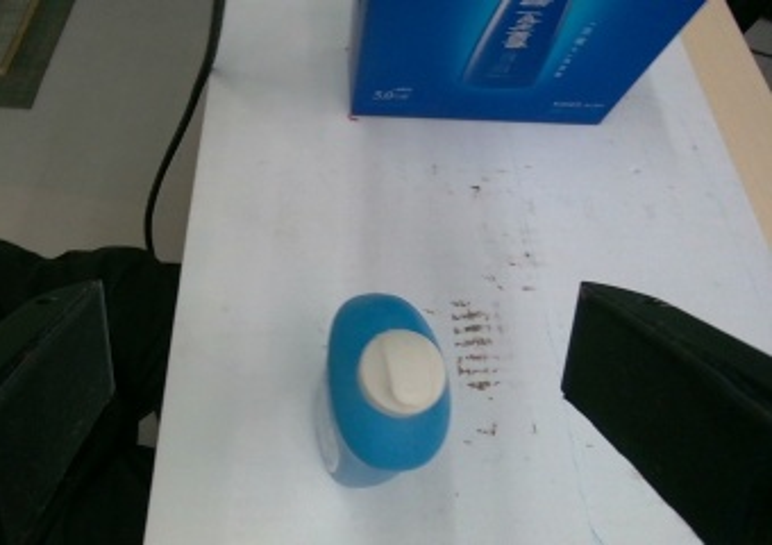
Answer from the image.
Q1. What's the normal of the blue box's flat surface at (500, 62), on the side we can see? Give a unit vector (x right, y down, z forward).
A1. (0.03, 0.92, -0.40)

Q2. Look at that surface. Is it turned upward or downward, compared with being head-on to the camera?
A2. Downward

